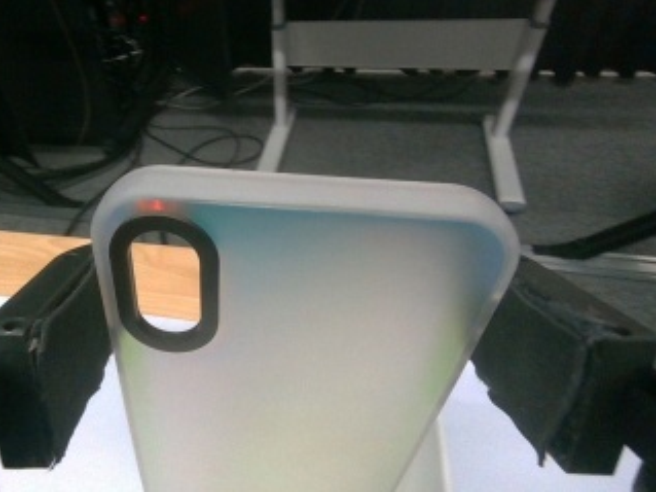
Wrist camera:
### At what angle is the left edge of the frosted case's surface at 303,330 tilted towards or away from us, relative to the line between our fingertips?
2° away

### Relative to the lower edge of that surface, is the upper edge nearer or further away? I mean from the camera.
nearer

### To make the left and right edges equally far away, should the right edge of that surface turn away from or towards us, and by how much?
turn it 6° towards us

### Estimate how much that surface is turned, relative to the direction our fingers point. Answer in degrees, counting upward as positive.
-15

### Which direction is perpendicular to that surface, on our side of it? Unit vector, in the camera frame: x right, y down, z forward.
(0.14, 0.53, -0.84)

